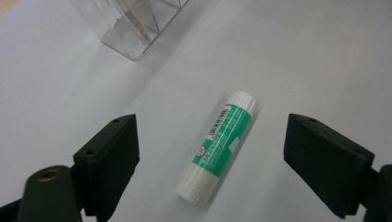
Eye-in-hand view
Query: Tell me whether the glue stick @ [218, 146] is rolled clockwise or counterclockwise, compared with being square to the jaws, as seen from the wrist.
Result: clockwise
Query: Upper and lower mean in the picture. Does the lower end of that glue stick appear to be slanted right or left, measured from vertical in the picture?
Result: left
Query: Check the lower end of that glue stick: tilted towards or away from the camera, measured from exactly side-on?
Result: towards
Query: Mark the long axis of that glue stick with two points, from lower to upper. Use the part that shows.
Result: [189, 202] and [246, 93]
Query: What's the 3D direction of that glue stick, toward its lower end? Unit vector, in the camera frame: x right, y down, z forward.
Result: [-0.48, 0.84, -0.25]
